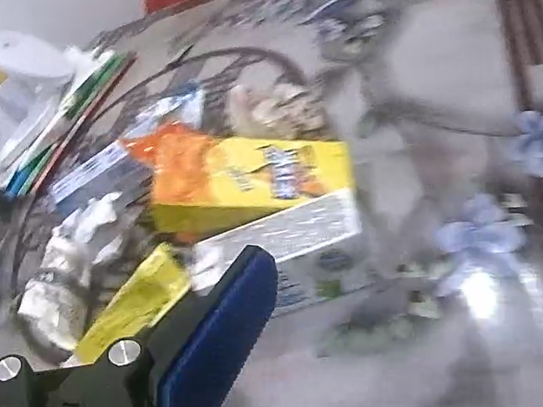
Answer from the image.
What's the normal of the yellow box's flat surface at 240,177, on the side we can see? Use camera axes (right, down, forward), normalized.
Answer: x=0.03, y=-0.57, z=-0.82
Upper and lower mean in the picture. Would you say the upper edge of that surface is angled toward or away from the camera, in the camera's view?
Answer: Away from the camera.
